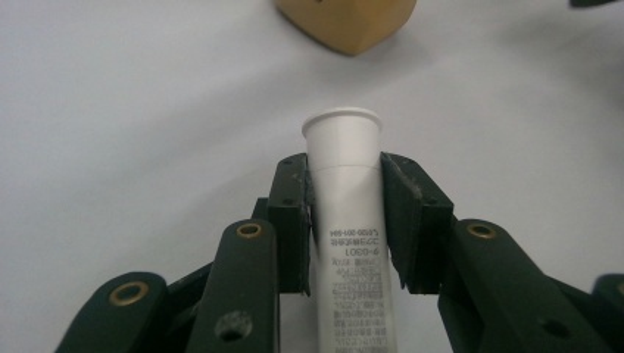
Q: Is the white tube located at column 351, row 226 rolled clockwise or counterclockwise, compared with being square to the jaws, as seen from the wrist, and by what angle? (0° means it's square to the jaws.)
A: 1 deg counterclockwise.
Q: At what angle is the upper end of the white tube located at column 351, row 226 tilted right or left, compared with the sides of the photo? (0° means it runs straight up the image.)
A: 3 deg left.
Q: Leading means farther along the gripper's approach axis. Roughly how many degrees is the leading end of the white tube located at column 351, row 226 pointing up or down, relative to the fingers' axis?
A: 57 deg up.
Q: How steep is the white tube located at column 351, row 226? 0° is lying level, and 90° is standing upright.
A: 16 deg.
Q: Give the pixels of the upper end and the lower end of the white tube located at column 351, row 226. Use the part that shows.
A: column 345, row 113 and column 356, row 352
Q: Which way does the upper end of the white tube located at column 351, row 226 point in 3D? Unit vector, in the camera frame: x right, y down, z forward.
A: x=-0.02, y=-0.96, z=0.27
